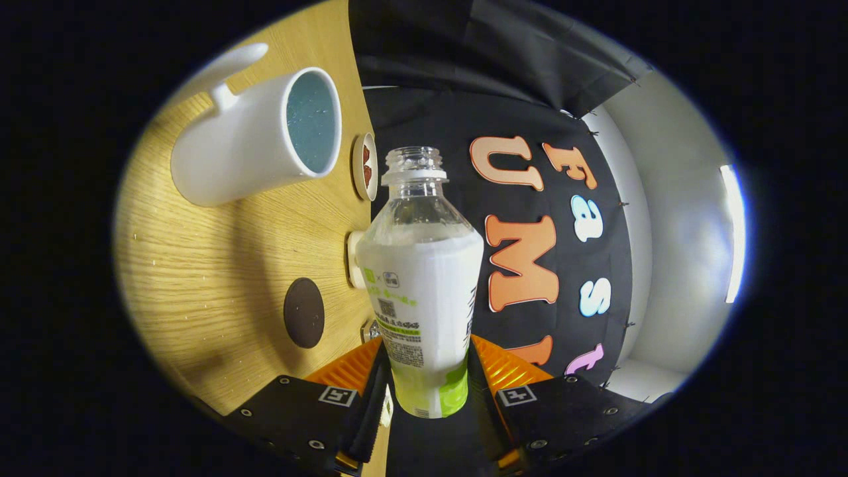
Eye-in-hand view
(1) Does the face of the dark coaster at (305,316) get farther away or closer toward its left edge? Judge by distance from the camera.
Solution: closer
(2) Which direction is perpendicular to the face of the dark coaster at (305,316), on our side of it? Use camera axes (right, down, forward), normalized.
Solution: (1.00, -0.06, -0.01)
